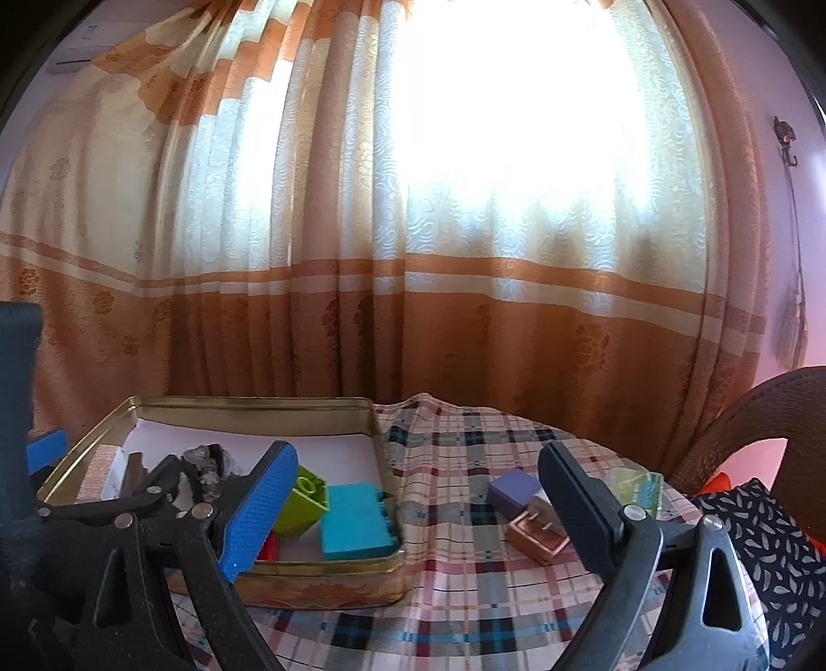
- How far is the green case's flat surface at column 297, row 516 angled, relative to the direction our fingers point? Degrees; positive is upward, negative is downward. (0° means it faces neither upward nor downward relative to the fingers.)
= -1
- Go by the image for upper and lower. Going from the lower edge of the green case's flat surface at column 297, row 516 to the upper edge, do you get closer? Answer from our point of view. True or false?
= True
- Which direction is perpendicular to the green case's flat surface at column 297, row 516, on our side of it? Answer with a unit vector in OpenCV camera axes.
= x=0.22, y=0.21, z=-0.95
